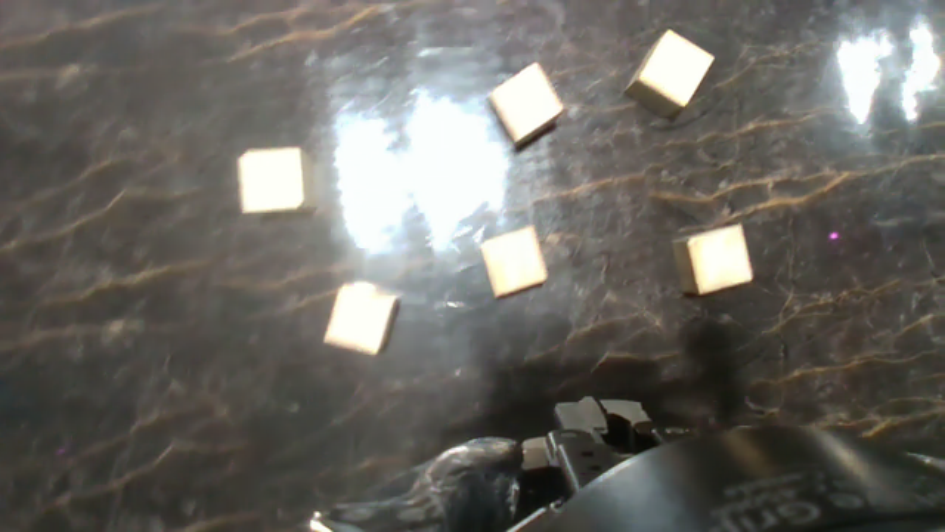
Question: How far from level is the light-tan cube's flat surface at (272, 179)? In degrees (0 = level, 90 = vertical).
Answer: 1 degree

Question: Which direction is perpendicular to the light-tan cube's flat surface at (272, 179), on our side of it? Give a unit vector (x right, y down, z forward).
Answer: [-0.01, 0.00, -1.00]

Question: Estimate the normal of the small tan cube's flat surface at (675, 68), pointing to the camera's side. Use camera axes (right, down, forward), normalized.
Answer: [-0.01, 0.01, -1.00]

